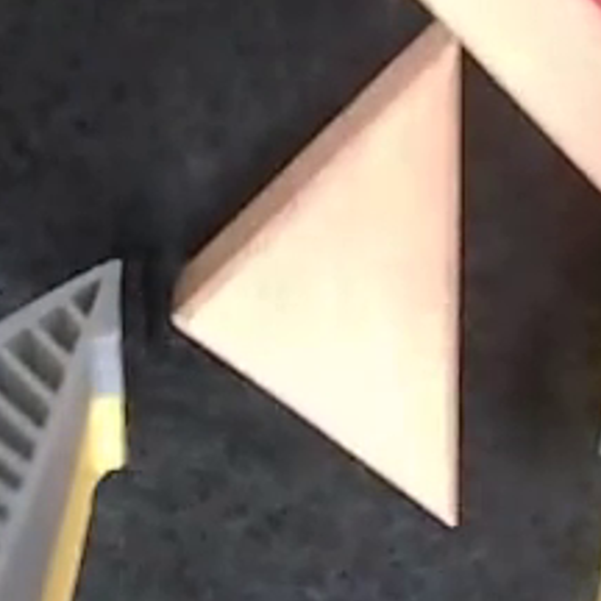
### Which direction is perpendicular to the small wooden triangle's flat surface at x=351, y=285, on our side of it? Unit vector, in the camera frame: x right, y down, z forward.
(0.12, 0.57, -0.82)

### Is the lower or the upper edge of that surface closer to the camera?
the upper edge

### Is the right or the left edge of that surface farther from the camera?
the right edge

